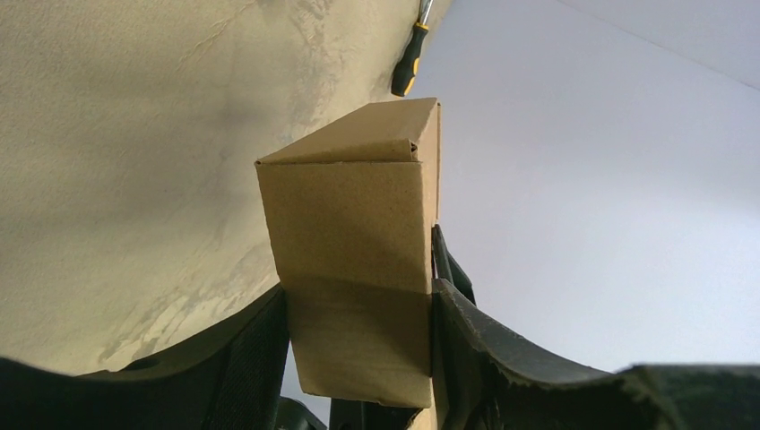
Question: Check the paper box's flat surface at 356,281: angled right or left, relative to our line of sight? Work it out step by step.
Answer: Normal (right, down, forward): [-0.15, 0.37, -0.92]
Result: left

